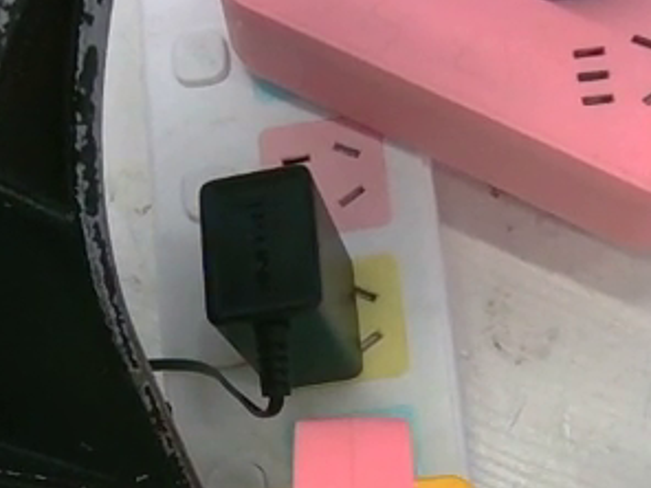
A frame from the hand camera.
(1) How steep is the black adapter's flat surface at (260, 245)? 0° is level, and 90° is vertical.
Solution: 3 degrees
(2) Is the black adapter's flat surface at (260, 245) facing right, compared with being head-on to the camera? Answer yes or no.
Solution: no
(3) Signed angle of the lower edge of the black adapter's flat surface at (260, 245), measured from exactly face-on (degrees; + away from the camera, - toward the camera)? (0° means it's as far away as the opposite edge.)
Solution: -25
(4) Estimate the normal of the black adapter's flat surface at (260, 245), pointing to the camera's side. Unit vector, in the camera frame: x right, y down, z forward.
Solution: [-0.12, -0.42, -0.90]
